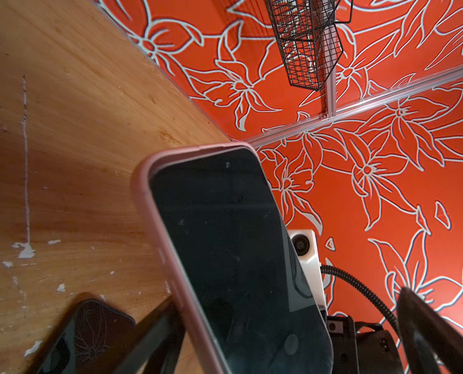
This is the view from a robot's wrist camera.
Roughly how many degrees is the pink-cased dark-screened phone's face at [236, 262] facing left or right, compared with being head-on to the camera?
right by 38 deg

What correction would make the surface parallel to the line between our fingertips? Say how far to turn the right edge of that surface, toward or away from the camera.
turn it toward the camera by 51 deg

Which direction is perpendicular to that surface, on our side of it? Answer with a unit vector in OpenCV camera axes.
[0.60, -0.26, -0.76]

